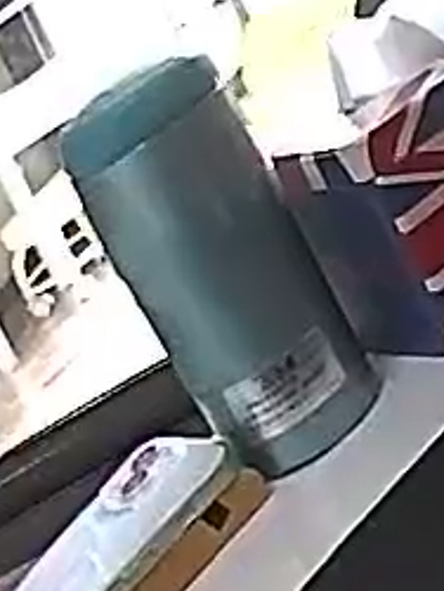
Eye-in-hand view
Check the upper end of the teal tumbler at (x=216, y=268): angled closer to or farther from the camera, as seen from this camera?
closer

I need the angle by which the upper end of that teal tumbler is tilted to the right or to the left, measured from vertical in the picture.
left by 29 degrees

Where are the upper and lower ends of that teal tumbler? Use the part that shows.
(x=118, y=80) and (x=324, y=453)

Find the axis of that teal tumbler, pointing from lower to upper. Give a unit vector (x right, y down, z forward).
[-0.53, -0.82, -0.22]

